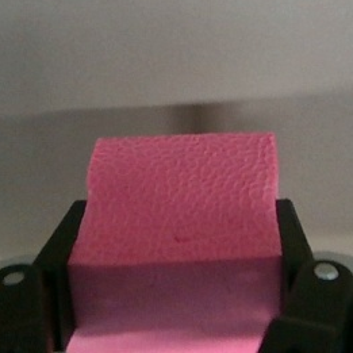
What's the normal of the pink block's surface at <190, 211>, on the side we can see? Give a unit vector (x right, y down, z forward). [-0.03, -0.83, -0.56]
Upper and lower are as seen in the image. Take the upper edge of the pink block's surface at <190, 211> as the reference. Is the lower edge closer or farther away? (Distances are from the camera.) Closer
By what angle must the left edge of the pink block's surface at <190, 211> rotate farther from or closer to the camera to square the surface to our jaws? Turn it farther from the camera by 1 degree
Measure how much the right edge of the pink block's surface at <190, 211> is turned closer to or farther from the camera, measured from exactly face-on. Closer by 2 degrees
